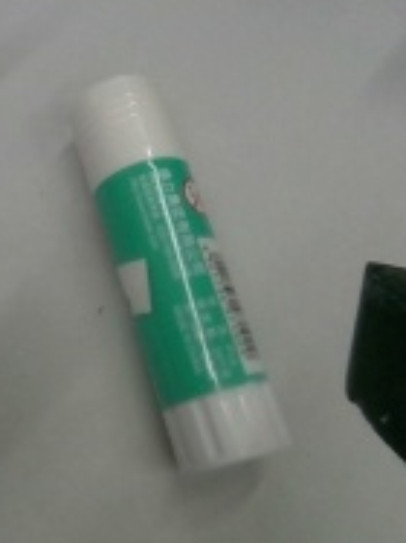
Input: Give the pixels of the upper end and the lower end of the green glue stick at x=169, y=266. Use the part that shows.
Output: x=108, y=80 and x=233, y=462
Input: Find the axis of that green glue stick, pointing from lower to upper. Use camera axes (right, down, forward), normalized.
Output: x=-0.31, y=-0.92, z=0.23
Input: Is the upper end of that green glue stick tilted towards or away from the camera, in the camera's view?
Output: Away from the camera
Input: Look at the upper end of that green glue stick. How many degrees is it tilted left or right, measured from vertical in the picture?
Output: Left by 18°
